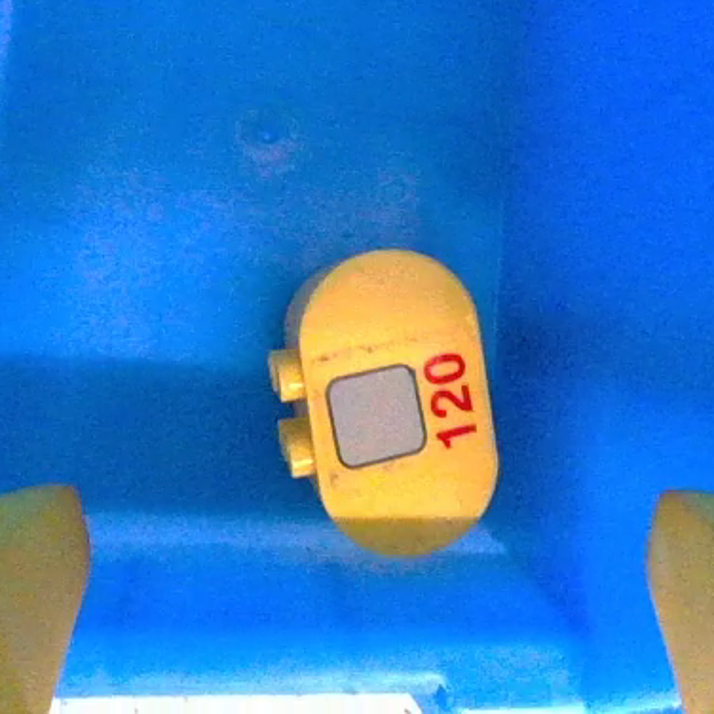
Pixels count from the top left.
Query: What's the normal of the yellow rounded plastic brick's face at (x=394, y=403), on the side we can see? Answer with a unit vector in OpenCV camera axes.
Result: x=0.13, y=0.06, z=-0.99
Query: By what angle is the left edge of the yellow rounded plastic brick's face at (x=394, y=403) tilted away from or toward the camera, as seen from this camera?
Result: toward by 11°
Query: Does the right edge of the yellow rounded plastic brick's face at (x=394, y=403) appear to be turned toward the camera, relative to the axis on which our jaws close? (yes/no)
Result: no
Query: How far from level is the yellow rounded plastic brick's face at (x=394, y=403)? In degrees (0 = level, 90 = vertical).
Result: 3°
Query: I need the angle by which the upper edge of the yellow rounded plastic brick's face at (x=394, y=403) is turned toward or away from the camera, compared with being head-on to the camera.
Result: toward by 7°
